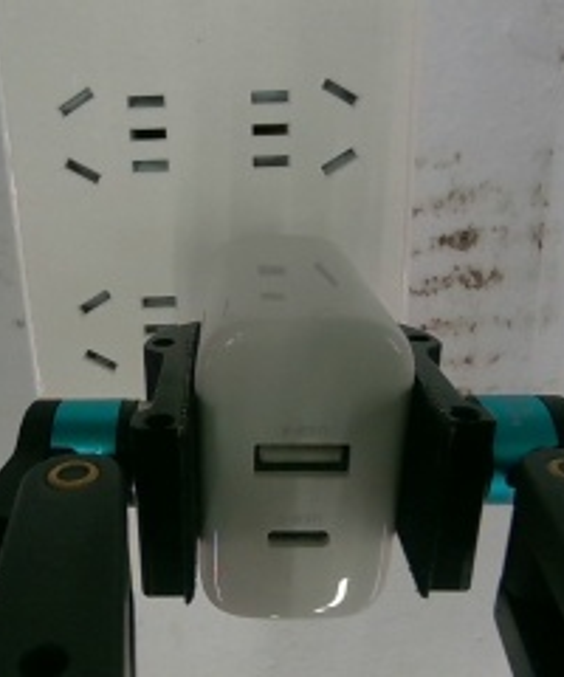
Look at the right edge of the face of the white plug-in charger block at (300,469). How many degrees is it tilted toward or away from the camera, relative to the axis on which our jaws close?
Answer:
1° away
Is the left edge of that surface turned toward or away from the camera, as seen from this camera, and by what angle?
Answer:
9° toward
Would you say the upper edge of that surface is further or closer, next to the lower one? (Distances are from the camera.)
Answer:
closer
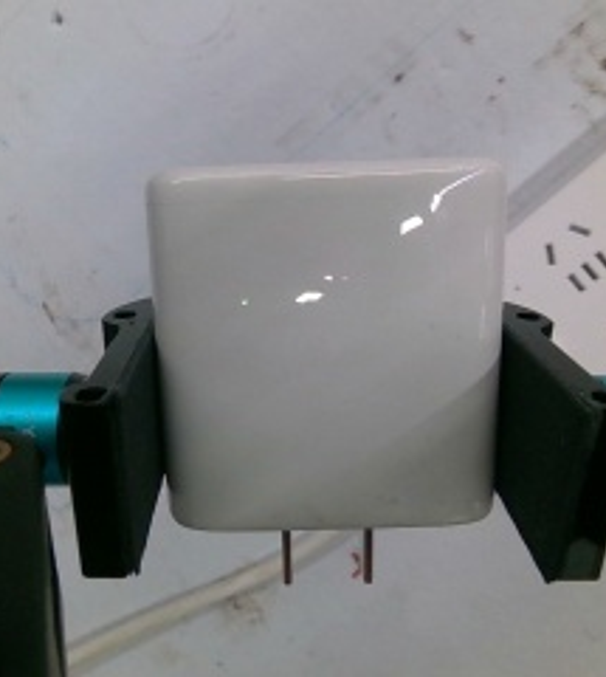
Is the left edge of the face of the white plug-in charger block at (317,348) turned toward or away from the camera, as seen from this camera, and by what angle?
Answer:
3° toward
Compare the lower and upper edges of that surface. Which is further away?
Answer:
lower
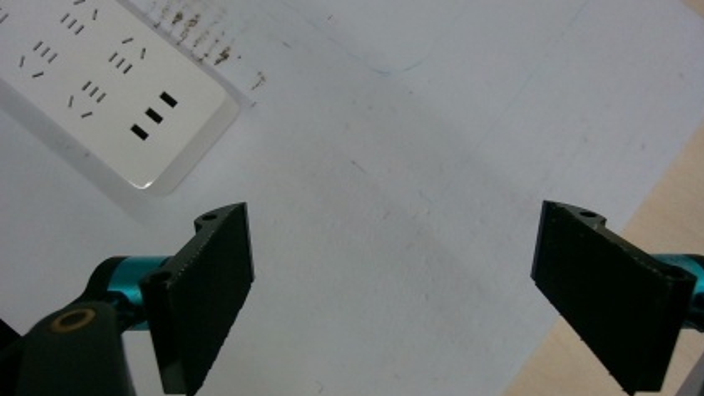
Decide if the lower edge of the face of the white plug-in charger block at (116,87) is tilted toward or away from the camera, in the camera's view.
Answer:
toward
